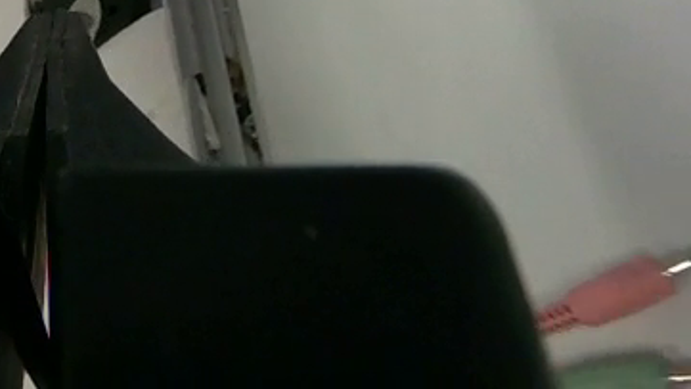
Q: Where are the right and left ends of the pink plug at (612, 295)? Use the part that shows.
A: (689, 260) and (540, 328)
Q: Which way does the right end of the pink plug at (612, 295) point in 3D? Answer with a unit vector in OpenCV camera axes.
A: (0.75, -0.51, -0.42)
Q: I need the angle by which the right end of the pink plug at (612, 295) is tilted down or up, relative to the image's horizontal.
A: 25° up.
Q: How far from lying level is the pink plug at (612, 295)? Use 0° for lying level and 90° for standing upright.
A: 1°.
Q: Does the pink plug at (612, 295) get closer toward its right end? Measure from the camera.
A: Yes.
